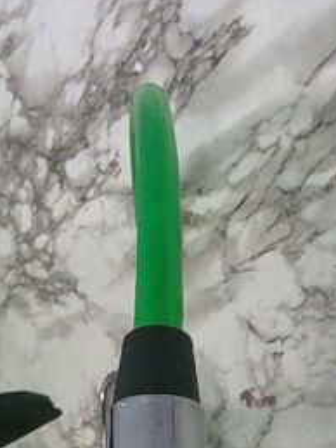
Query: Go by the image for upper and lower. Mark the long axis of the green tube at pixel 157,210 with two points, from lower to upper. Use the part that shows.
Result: 162,328 and 151,83
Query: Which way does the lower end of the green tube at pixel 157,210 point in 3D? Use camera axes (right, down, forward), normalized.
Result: [0.04, 0.75, -0.66]
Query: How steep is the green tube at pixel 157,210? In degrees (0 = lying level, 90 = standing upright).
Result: 19 degrees
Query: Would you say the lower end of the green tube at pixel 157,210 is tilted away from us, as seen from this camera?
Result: No
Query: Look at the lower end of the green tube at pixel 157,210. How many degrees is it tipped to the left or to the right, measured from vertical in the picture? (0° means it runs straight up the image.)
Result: 3 degrees to the right
